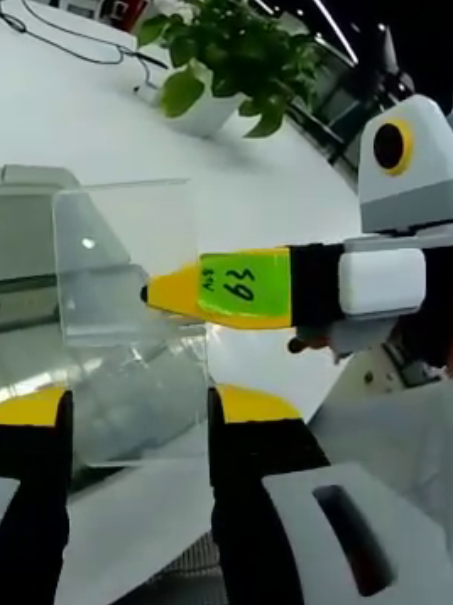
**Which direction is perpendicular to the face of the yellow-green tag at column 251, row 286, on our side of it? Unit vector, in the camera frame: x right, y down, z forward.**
x=-0.02, y=0.11, z=-0.99

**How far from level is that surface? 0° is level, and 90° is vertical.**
62 degrees

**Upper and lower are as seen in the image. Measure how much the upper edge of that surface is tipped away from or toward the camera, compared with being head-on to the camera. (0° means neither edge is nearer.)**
toward the camera by 4 degrees

